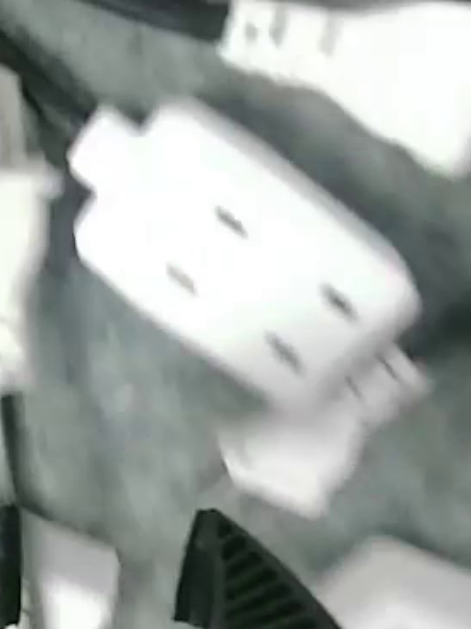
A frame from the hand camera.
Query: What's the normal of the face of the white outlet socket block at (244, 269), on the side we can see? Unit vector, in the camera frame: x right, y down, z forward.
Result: (0.10, 0.40, -0.91)
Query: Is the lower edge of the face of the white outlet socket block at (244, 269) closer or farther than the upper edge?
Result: Farther
